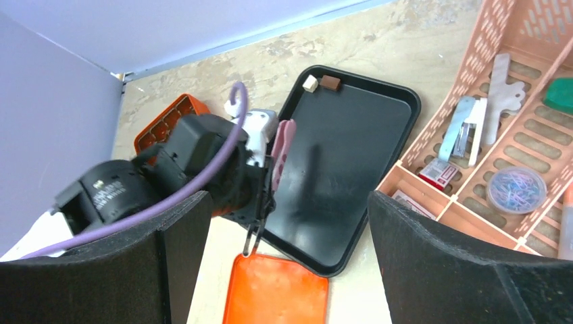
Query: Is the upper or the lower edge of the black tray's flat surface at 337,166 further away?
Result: The upper edge.
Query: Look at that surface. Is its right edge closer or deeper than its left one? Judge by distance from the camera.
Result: Closer.
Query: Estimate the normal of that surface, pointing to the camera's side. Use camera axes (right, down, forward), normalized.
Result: [-0.42, -0.26, -0.87]
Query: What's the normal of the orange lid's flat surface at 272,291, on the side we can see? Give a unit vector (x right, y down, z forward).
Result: [-0.42, -0.25, -0.87]
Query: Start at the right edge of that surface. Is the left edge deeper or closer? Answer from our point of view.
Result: Deeper.
